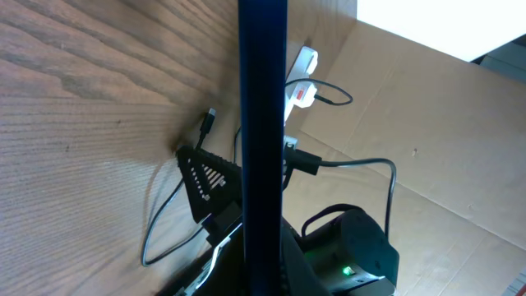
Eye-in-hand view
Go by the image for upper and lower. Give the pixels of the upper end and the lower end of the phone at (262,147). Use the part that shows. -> (263,0) and (261,295)
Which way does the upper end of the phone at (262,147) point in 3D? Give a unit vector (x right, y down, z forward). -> [0.00, -0.96, -0.27]
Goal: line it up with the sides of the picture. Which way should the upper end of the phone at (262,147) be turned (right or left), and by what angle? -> 0°
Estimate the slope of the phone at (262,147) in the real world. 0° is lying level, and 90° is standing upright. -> 24°
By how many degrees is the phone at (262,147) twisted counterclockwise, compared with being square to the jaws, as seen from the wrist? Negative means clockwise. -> 0
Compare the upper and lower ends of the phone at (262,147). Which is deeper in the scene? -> The lower end
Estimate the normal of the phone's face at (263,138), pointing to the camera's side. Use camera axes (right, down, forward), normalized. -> [0.04, 0.26, -0.96]
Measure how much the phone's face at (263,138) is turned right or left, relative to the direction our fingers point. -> 3° right
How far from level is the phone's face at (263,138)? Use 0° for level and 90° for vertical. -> 68°
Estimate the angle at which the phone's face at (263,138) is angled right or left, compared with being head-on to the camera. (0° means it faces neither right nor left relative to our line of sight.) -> 2° right
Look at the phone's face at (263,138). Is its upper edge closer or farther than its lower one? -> Closer
